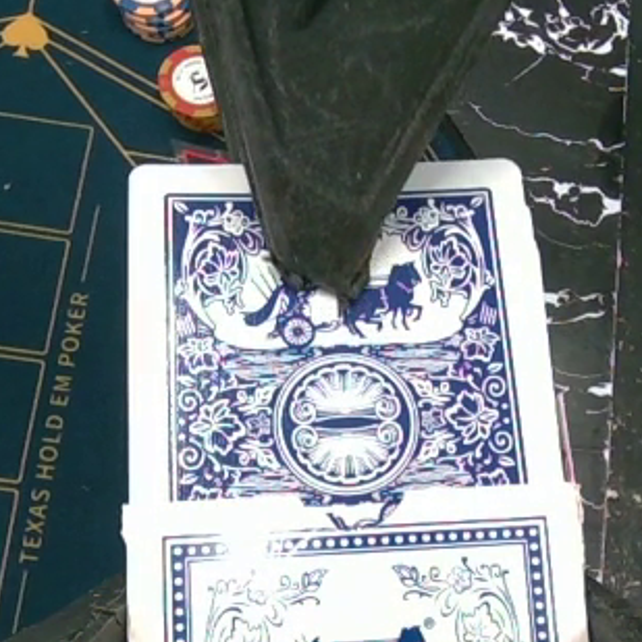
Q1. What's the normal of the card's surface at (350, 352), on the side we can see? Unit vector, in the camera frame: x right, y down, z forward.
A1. x=0.00, y=-0.43, z=-0.90

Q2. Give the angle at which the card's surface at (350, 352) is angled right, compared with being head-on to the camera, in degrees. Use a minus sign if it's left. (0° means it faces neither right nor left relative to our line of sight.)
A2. 2

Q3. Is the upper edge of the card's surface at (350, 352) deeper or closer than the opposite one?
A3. Deeper.

